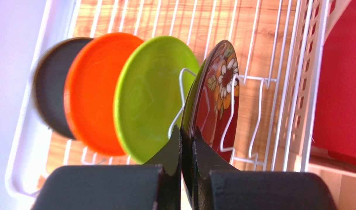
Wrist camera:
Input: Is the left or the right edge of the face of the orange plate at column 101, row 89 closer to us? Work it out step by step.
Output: Normal (right, down, forward): x=0.77, y=0.10, z=-0.63
Result: left
